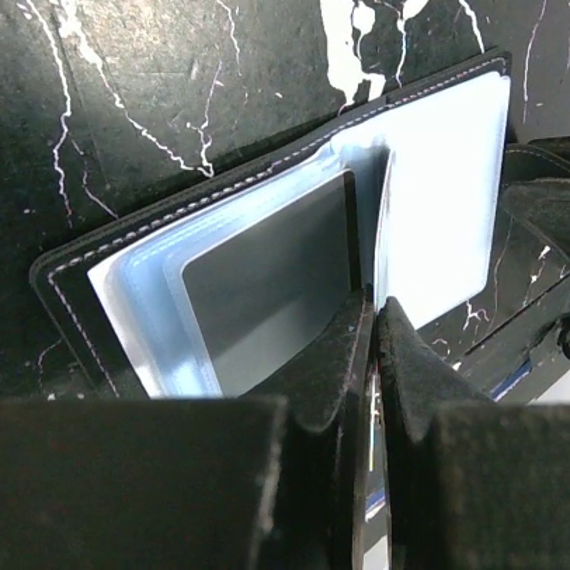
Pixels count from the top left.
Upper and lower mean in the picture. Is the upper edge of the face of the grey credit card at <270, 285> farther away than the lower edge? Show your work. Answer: Normal (right, down, forward): x=0.55, y=0.49, z=-0.68
Result: no
